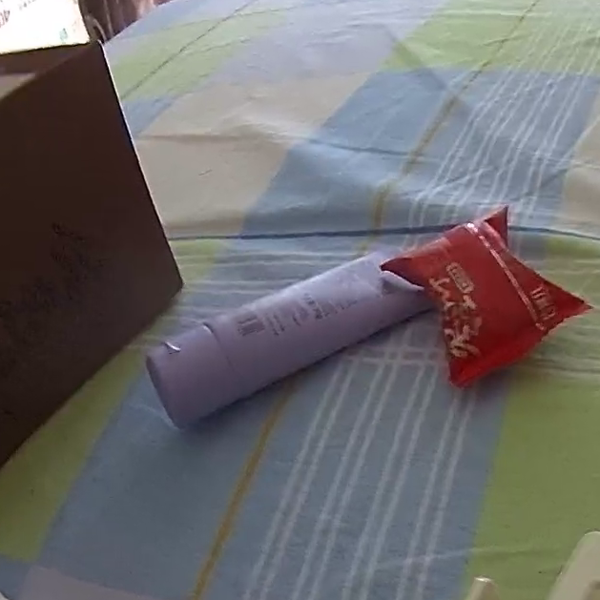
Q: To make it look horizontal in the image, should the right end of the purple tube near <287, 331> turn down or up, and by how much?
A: turn it down by 25°
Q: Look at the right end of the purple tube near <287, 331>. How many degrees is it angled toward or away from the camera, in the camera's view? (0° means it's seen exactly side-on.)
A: away from the camera by 19°
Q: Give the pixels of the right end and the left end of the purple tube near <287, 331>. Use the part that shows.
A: <420, 274> and <157, 395>
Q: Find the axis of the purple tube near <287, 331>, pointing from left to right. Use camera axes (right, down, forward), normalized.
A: (0.87, -0.36, 0.34)
